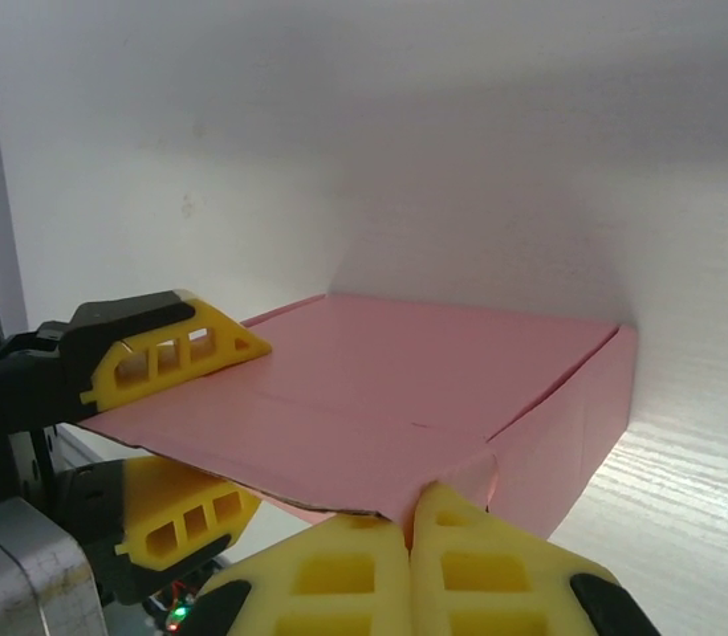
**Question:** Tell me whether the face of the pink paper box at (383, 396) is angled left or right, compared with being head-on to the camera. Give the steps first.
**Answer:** Normal (right, down, forward): [-0.09, -0.97, -0.23]
Result: Left.

